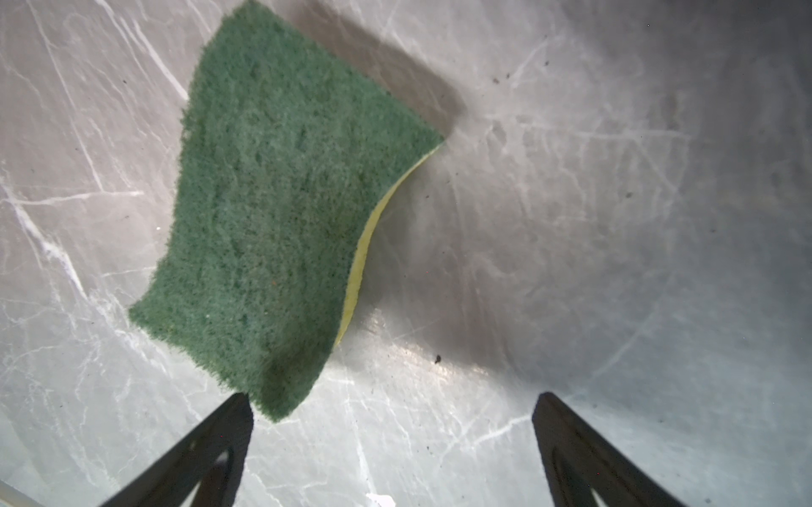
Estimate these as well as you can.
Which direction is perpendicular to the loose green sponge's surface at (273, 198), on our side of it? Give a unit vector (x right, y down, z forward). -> [-0.15, 0.20, -0.97]
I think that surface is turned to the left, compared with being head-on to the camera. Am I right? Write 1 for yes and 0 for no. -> 1
